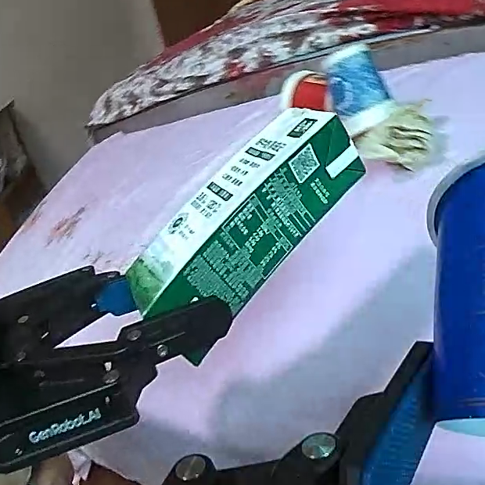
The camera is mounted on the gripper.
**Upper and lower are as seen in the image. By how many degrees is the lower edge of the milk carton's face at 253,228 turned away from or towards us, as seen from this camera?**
away from us by 17°

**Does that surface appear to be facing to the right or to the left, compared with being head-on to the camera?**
to the right

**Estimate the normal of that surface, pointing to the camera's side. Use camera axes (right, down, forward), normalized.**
[0.38, 0.28, -0.88]

